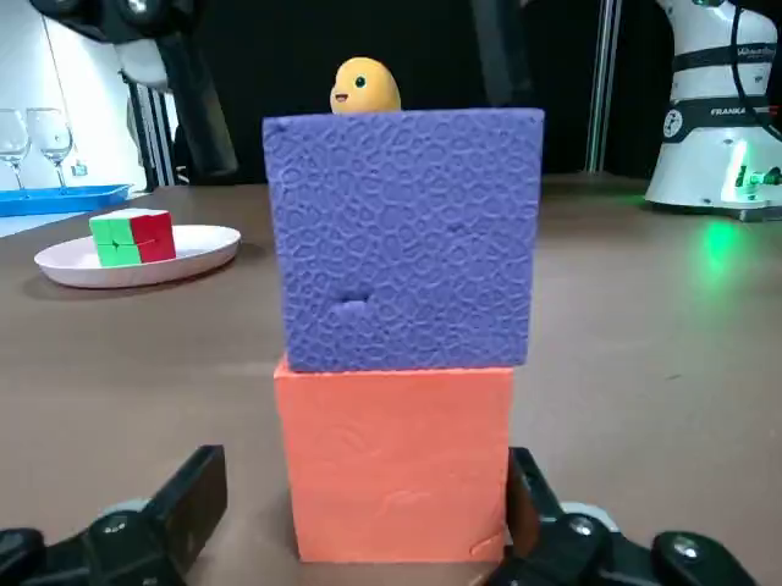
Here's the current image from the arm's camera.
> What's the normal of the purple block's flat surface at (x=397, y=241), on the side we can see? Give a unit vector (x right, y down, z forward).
(0.05, 0.34, -0.94)
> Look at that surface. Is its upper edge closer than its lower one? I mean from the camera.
yes
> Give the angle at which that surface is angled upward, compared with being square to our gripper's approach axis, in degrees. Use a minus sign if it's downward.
-13
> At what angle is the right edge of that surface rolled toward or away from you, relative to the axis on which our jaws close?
4° away
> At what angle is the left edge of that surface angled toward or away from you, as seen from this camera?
4° toward
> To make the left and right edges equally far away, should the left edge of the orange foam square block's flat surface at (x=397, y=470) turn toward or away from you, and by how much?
turn it 1° away from me
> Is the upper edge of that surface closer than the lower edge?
yes
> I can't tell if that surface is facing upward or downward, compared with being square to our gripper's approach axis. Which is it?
down
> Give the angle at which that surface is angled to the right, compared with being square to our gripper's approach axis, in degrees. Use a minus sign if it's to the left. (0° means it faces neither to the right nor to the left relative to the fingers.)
2
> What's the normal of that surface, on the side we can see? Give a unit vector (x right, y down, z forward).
(0.01, 0.34, -0.94)
